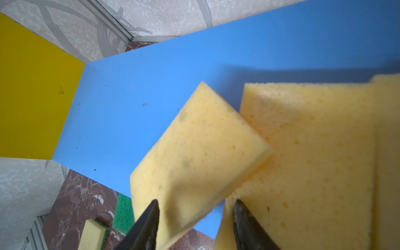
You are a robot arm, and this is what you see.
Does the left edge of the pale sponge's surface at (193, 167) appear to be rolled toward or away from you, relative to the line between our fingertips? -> away from me
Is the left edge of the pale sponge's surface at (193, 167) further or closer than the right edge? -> further
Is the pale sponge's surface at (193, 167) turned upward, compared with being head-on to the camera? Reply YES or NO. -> YES
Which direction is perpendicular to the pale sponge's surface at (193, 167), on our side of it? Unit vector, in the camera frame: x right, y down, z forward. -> [-0.59, -0.37, -0.72]
